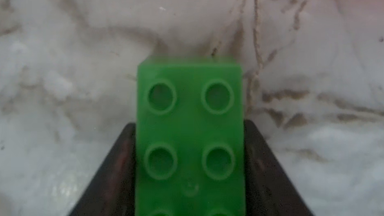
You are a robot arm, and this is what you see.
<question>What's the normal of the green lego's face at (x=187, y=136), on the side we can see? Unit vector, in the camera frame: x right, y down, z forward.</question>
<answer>[-0.02, 0.27, -0.96]</answer>
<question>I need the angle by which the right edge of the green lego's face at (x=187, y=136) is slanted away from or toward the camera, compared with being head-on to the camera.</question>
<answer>toward by 2°</answer>
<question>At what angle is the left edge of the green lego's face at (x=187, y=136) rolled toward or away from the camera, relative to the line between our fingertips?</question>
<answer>away by 2°</answer>
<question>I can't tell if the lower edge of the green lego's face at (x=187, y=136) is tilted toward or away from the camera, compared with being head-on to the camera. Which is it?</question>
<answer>away</answer>
